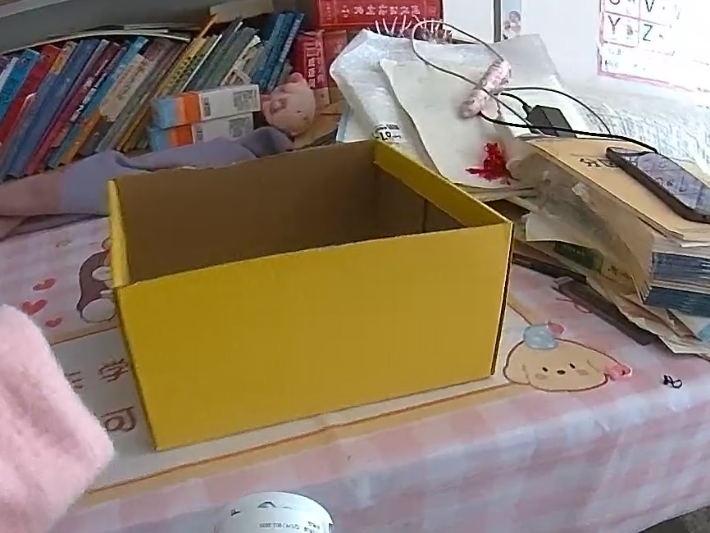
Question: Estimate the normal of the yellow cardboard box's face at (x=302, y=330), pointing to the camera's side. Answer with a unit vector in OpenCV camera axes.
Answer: (0.36, 0.43, -0.83)

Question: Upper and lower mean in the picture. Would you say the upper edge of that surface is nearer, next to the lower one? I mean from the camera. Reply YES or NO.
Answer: YES

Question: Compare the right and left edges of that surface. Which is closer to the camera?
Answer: left

